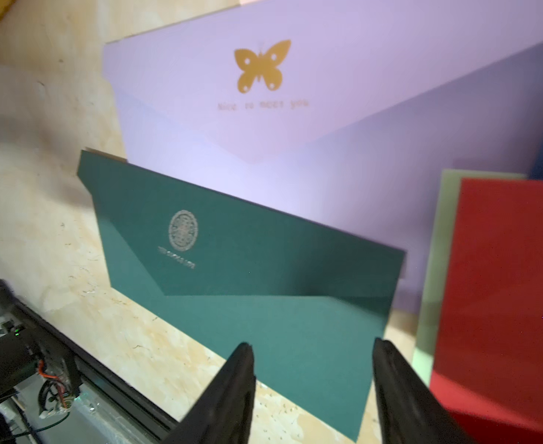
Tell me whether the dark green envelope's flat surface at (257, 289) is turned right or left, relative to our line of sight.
left

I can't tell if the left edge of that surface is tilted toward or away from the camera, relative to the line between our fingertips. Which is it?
away

